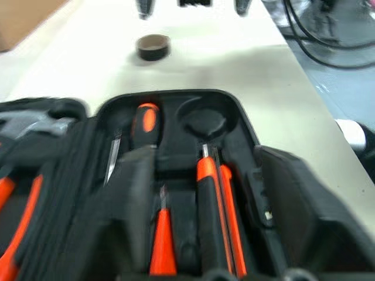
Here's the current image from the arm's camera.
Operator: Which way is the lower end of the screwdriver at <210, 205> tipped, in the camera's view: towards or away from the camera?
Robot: towards the camera
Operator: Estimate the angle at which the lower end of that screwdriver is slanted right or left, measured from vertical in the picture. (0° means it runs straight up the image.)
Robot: right by 7°
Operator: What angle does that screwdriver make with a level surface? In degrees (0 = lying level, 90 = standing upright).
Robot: 1°
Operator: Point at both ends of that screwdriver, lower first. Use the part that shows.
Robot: <219, 274> and <203, 144>
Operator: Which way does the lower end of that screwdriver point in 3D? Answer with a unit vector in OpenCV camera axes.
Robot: x=0.05, y=0.75, z=-0.66
